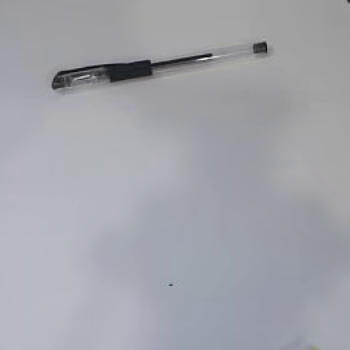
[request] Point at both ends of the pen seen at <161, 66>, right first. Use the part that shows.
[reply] <269, 48> and <51, 83>
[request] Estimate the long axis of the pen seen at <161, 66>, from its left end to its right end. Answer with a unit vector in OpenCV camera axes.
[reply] x=0.97, y=-0.19, z=0.12
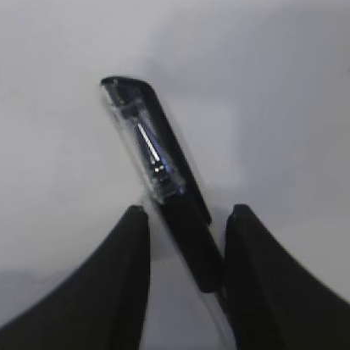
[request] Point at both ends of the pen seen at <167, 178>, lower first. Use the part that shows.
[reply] <219, 289> and <117, 72>
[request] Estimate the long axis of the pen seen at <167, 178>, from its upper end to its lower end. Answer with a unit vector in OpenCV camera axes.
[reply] x=0.42, y=0.89, z=0.17
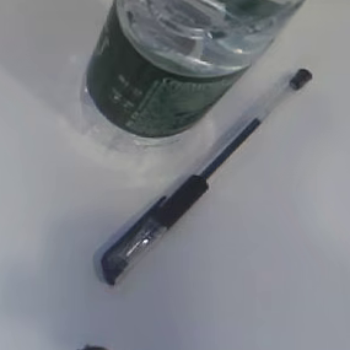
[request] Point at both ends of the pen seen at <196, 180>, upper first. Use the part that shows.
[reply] <305, 69> and <102, 277>
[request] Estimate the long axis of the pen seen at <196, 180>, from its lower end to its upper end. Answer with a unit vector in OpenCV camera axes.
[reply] x=0.59, y=-0.64, z=0.49
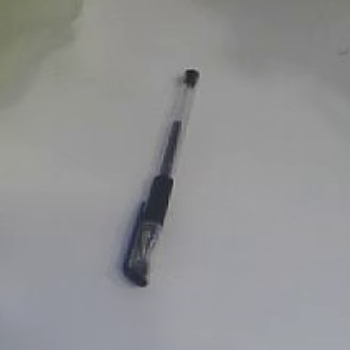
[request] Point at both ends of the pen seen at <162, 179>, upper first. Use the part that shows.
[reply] <193, 69> and <132, 284>
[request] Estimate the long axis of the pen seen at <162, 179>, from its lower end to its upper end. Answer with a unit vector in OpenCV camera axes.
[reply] x=0.17, y=-0.71, z=0.69
